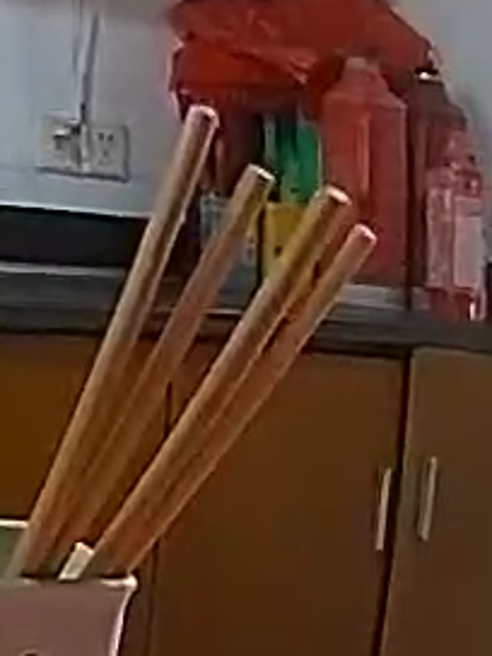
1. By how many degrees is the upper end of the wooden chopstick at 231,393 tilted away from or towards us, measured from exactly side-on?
8 degrees towards
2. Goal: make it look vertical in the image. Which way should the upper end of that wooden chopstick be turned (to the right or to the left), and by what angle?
turn it 35 degrees left
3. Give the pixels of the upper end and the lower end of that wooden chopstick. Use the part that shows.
355,203 and 97,578
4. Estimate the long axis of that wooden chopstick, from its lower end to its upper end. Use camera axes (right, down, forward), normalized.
[0.59, -0.80, -0.09]
